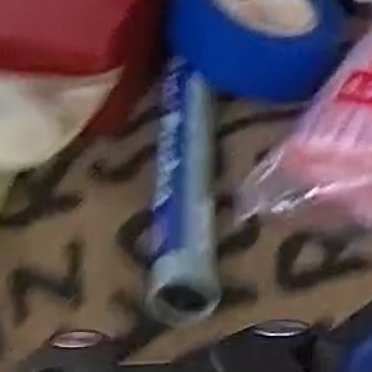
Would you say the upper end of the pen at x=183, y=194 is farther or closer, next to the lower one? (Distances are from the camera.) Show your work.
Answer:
Ends: upper x=188, y=65; lower x=185, y=323
Axis, lower to upper (right, down, forward): x=0.02, y=-0.70, z=0.71
Result: Farther
